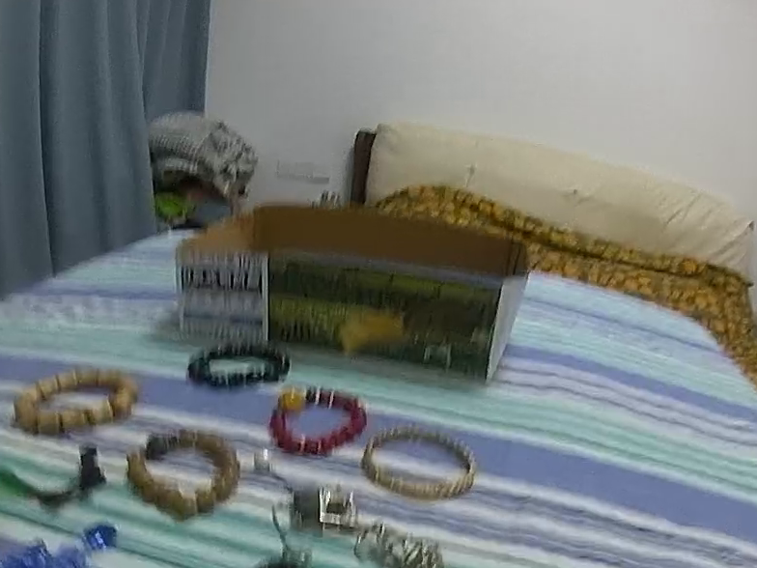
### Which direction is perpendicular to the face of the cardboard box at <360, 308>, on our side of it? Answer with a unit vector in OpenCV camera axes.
[-0.21, 0.24, -0.95]

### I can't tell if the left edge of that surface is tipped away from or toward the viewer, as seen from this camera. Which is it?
Away from the viewer.

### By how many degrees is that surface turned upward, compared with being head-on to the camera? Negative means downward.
-17

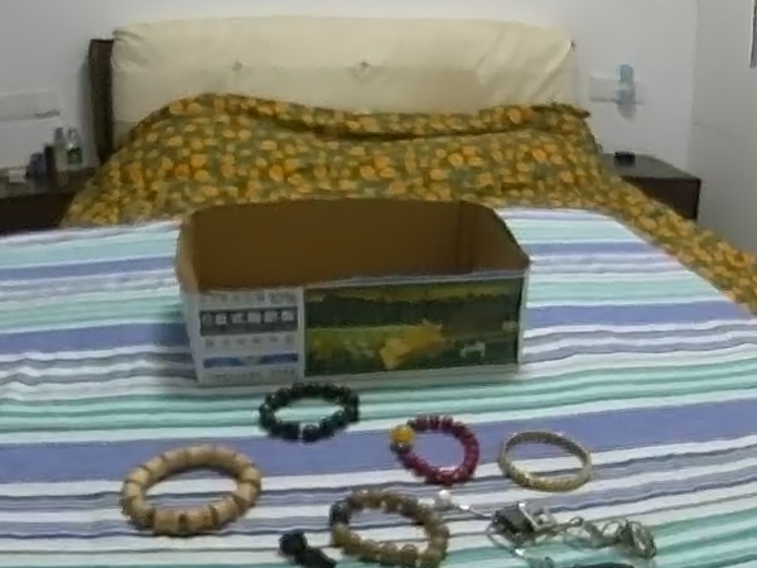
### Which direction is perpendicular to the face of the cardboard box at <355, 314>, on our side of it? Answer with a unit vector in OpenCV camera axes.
[0.20, 0.35, -0.91]

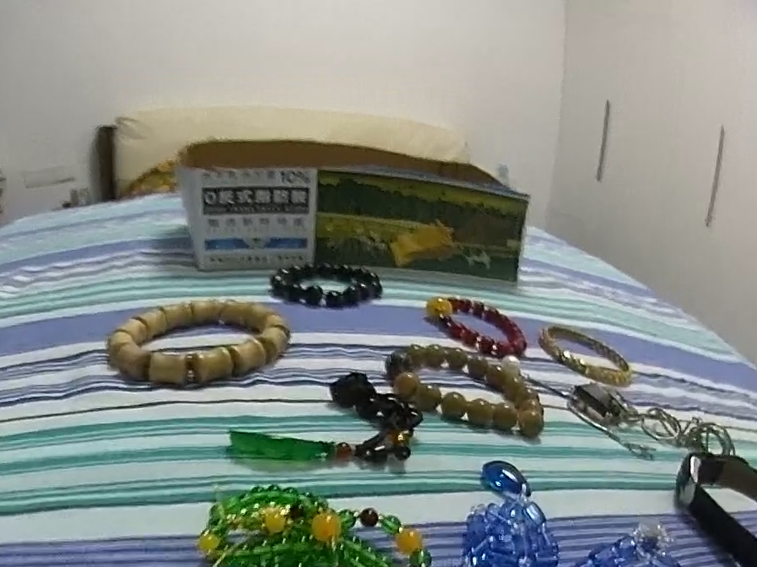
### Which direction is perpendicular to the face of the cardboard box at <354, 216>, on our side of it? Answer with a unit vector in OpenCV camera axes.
[0.31, 0.32, -0.90]

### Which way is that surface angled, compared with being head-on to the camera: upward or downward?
Downward.

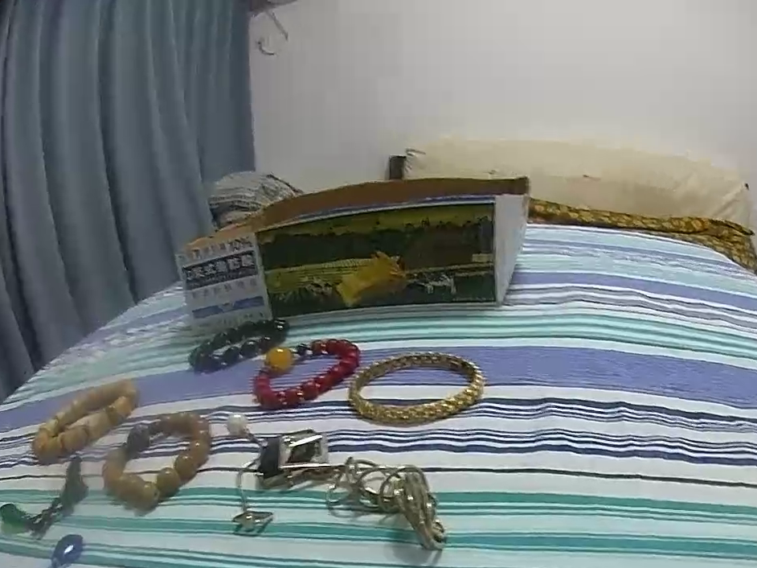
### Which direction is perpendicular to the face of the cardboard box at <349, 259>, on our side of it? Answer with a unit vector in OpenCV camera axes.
[-0.27, 0.26, -0.93]

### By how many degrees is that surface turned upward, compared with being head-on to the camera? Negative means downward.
-13

